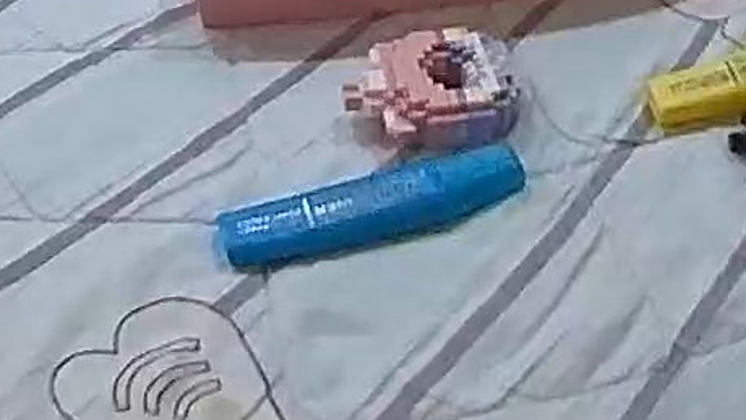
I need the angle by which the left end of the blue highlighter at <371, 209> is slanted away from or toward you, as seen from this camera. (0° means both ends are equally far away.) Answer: 5° toward me
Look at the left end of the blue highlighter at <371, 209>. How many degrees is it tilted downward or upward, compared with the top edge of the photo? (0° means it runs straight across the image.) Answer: 15° downward
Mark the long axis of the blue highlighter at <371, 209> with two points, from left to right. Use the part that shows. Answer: <219, 245> and <521, 162>
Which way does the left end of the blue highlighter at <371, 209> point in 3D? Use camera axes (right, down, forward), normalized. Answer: [-0.95, 0.30, -0.08]
